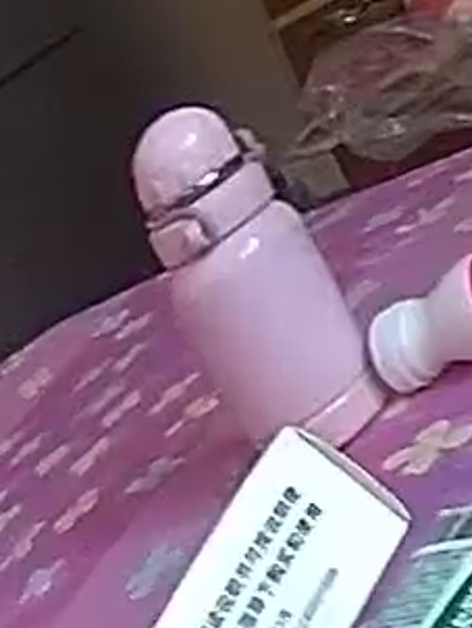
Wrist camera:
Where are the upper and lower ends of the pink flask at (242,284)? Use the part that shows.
(167,111) and (328,455)

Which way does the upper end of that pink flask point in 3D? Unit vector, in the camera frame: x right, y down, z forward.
x=-0.49, y=-0.86, z=-0.12

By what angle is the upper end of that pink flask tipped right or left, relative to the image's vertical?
25 degrees left

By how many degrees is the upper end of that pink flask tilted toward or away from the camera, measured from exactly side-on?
6 degrees toward the camera

